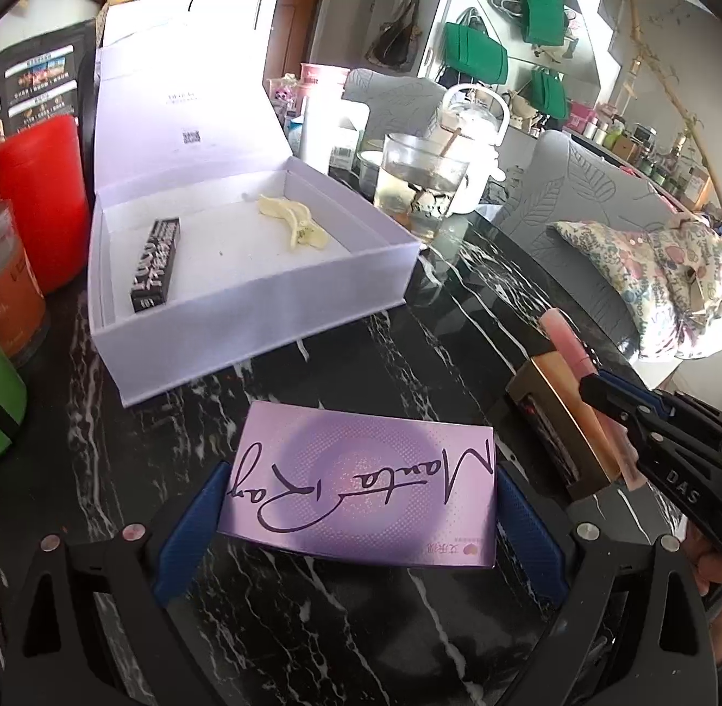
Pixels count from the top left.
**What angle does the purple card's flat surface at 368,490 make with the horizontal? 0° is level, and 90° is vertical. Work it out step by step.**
Normal (right, down, forward): [0.00, -0.59, -0.81]
Up: [0.20, -0.65, -0.73]
Result: 13 deg

